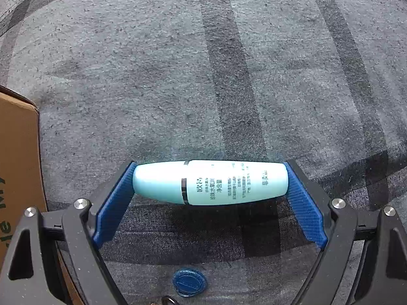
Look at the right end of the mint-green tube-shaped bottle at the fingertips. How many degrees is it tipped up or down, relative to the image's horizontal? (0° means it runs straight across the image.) 0 degrees
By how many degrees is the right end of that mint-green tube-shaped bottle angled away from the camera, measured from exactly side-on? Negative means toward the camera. -3
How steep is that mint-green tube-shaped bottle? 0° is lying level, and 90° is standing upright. 0 degrees
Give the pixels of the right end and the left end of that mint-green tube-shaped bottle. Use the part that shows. (287, 179) and (132, 179)
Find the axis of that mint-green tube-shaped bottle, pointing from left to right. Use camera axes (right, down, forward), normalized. [1.00, 0.00, -0.07]
